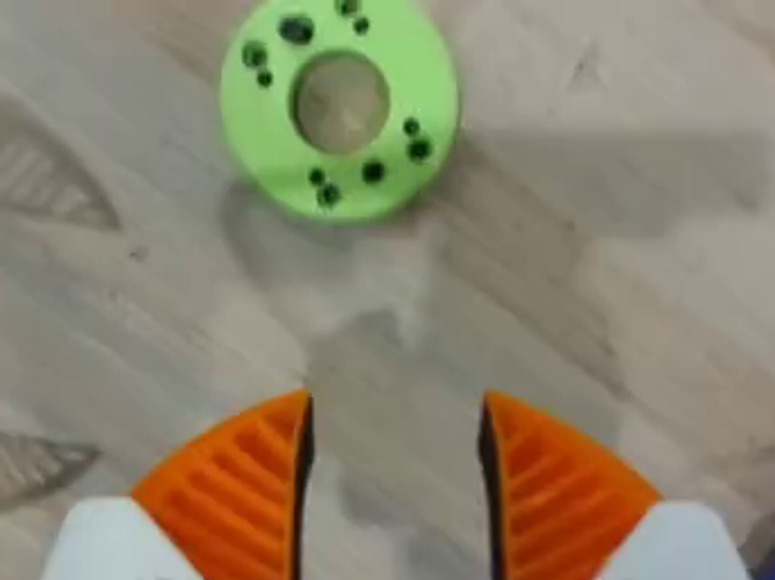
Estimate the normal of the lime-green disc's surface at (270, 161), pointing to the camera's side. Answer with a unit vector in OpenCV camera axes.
x=-0.02, y=0.17, z=-0.99
